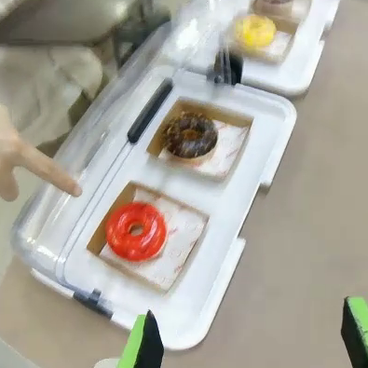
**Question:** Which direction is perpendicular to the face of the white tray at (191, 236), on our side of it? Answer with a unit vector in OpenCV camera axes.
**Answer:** x=-0.11, y=-0.47, z=-0.88

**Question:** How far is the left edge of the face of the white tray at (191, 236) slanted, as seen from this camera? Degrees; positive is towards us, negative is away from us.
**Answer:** -6

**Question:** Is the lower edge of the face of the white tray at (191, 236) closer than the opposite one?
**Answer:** Yes.

